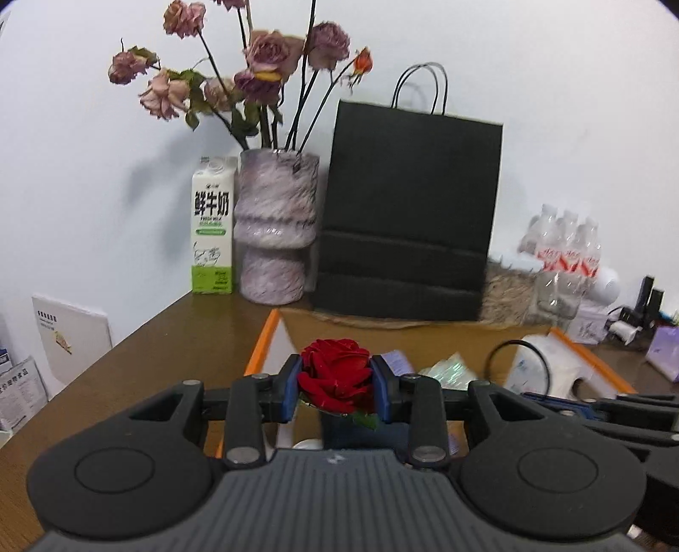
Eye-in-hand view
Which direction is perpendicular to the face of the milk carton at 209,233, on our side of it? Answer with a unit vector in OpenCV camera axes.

x=0.18, y=0.28, z=-0.94

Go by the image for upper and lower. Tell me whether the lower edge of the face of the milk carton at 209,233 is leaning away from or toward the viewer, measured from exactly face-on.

away

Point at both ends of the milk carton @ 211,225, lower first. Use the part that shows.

213,293 and 214,157

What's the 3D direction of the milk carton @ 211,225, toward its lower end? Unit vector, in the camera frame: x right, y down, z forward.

x=-0.08, y=0.96, z=0.26

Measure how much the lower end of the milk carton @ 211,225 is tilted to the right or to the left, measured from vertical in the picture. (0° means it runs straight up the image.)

left by 1°

